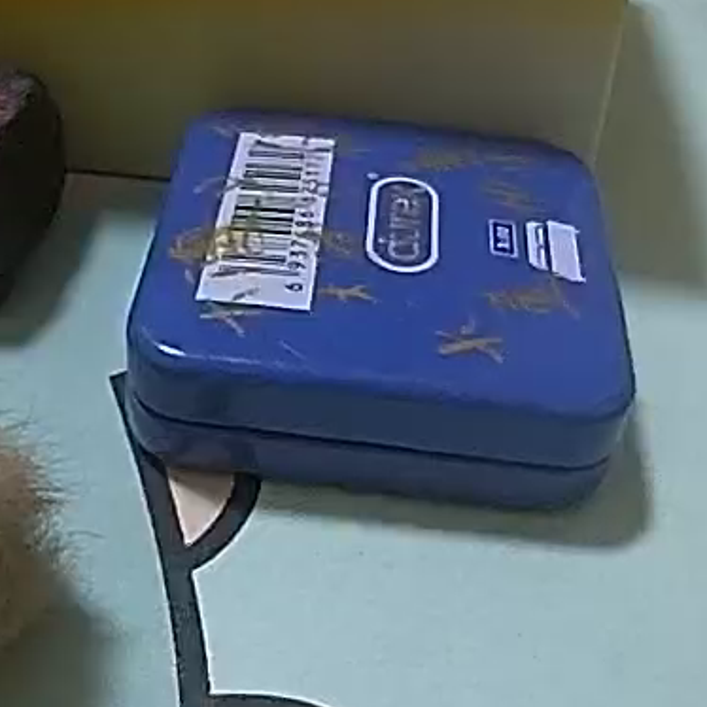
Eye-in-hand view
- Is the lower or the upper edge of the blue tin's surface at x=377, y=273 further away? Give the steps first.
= Normal (right, down, forward): [0.09, -0.73, -0.68]
Result: Upper.
